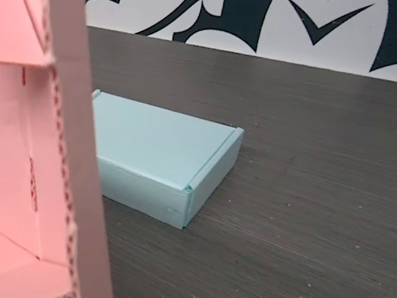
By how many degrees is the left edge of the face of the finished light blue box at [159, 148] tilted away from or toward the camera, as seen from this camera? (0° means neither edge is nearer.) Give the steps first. Normal (right, down, forward): x=0.11, y=-0.81, z=-0.58
Result: 7° toward the camera
